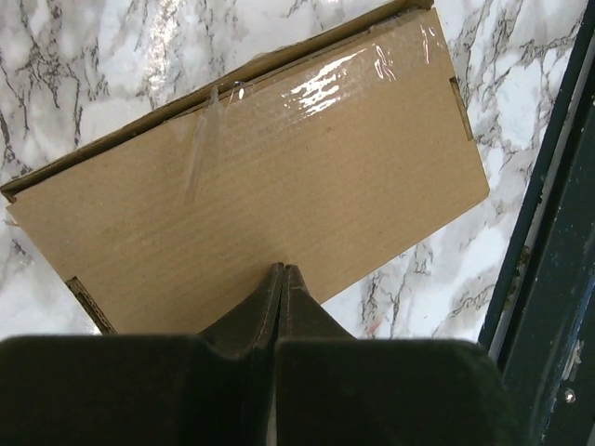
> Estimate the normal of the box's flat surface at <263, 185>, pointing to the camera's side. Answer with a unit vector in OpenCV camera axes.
(0.28, 0.15, -0.95)
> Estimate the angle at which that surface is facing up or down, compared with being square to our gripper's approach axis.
up by 40 deg
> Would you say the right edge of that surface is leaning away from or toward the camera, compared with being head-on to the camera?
away from the camera
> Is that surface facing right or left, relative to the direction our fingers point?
right
